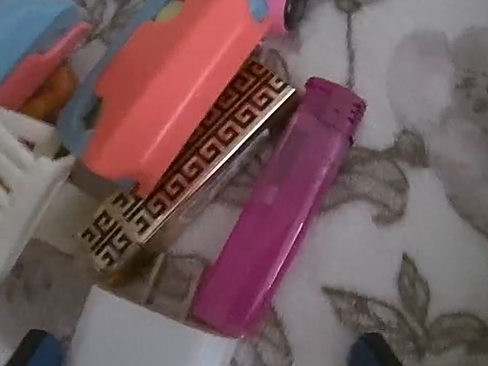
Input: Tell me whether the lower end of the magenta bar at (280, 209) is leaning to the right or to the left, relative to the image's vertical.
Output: to the left
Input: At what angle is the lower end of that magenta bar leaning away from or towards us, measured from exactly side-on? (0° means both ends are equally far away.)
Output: towards us by 10 deg
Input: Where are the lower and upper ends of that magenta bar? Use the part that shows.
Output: (213, 330) and (343, 86)
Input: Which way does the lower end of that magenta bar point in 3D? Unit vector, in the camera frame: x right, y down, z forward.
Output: (-0.48, 0.86, -0.16)
